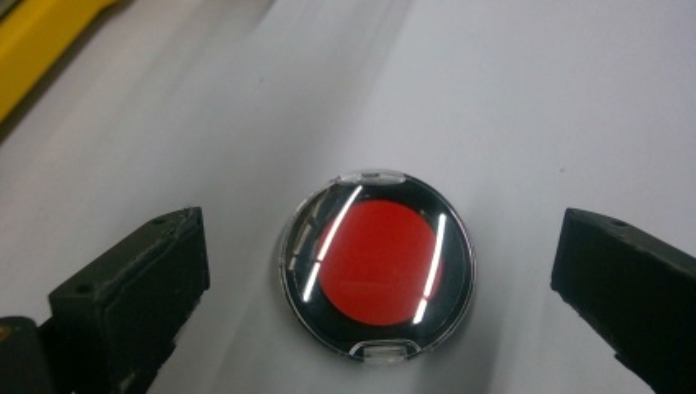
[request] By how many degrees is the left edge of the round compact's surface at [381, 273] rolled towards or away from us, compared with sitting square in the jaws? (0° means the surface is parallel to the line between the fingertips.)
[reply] 0°
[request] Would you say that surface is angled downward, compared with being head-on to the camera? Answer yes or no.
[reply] No
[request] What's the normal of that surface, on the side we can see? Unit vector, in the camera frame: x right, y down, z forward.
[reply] x=0.00, y=-0.38, z=-0.93
